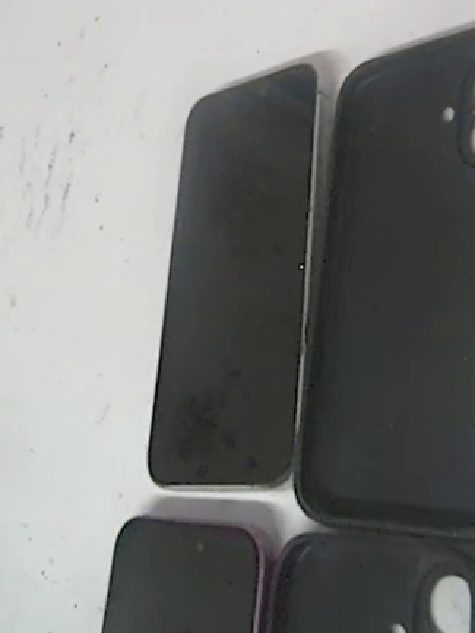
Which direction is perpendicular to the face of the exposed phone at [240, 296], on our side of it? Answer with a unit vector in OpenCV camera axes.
[-0.65, -0.25, -0.72]
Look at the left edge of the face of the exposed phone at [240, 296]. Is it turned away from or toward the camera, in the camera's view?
away
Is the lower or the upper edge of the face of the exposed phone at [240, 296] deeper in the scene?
upper
